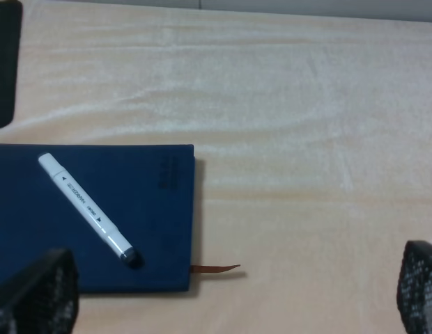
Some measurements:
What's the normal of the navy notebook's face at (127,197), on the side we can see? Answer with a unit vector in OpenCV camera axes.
[-0.02, -0.59, -0.81]
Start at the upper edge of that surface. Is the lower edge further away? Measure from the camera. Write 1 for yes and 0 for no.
0
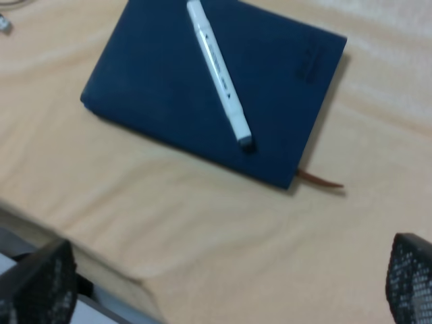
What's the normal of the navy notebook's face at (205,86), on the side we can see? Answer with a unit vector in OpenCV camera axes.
[-0.05, -0.17, -0.98]
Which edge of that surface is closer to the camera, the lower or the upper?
lower
